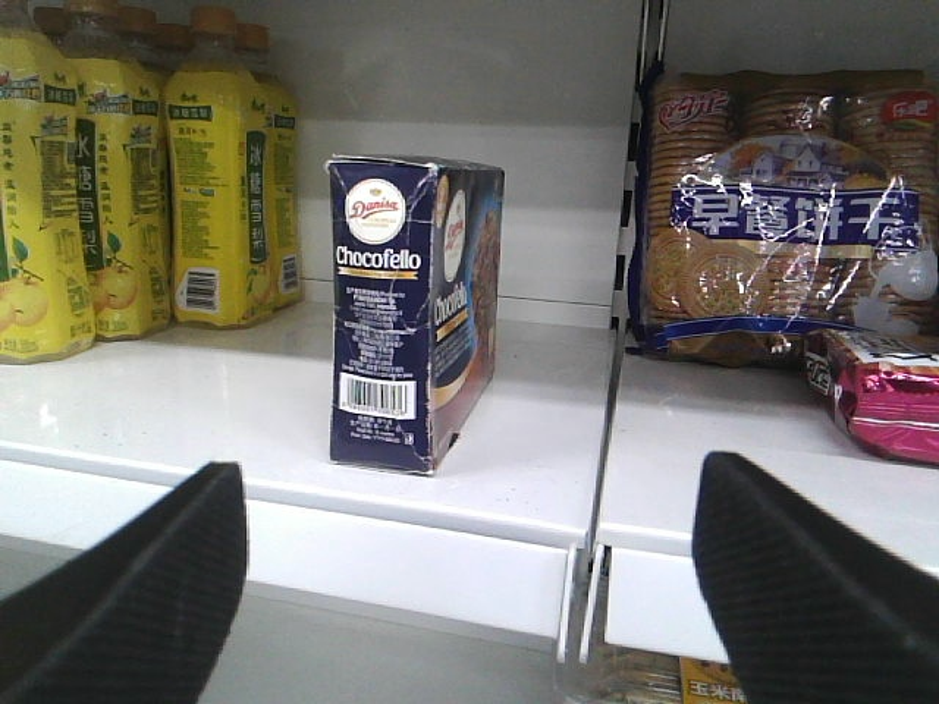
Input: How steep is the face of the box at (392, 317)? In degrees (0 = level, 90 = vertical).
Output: 89 degrees
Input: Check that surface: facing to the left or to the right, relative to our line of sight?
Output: to the left
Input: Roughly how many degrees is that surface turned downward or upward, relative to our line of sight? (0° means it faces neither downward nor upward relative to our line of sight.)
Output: downward by 13 degrees
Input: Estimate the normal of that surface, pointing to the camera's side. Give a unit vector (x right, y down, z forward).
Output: [-0.20, 0.26, -0.95]
